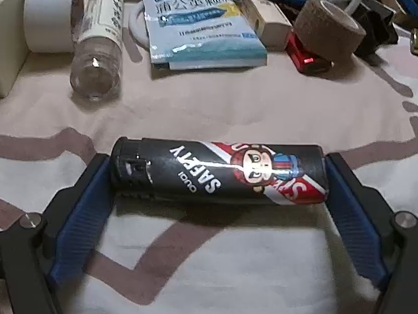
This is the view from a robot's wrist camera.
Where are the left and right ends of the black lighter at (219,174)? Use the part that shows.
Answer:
(109,165) and (329,175)
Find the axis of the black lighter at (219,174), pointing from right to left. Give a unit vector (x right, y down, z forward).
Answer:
x=-1.00, y=-0.05, z=0.03
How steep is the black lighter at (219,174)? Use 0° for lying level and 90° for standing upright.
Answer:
5 degrees
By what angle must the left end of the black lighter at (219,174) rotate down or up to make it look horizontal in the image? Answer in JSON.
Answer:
{"turn": "down", "degrees": 3}
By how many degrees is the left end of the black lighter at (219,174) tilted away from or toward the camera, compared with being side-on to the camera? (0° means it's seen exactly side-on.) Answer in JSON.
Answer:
{"direction": "none", "degrees": 0}
